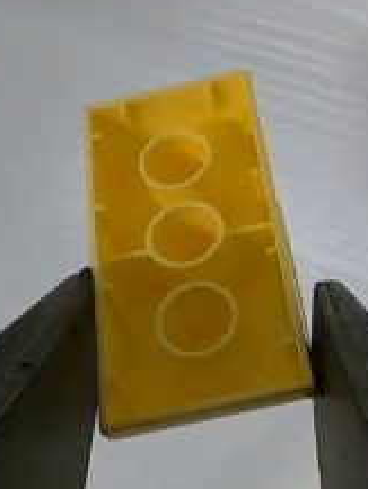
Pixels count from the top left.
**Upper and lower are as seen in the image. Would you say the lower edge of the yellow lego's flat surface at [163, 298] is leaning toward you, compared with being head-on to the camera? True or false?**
True.

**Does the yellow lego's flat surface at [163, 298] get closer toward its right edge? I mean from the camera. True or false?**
True.

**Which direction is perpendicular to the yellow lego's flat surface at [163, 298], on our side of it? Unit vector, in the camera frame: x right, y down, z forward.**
[-0.24, -0.53, -0.81]

